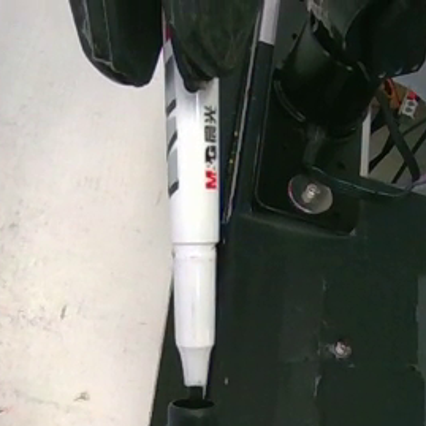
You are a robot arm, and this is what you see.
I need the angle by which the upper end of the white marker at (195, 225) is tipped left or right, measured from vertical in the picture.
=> Left by 1°.
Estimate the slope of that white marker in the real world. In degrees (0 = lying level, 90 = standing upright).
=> 36°.
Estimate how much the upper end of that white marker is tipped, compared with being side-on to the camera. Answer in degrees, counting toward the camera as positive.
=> 3
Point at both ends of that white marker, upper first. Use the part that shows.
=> (193, 41) and (196, 390)
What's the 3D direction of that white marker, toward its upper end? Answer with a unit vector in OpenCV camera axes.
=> x=0.00, y=-1.00, z=-0.04
